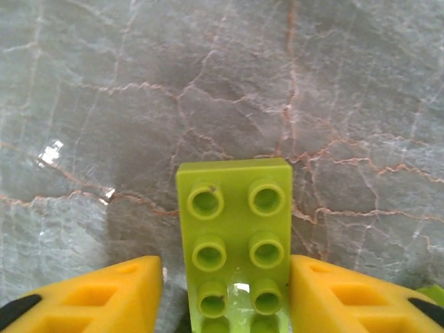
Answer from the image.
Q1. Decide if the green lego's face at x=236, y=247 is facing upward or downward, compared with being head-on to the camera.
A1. Down

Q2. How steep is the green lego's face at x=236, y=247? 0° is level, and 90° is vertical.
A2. 1 deg

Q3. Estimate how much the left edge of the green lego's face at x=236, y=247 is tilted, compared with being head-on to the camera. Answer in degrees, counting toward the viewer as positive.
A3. 5

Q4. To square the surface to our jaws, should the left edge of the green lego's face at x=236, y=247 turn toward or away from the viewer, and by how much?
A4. Turn it 2 deg away from the viewer

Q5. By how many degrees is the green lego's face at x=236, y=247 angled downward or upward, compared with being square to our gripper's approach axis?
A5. 10 deg up

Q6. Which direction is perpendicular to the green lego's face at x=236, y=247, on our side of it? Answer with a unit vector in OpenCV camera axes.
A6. [0.03, 0.26, -0.96]

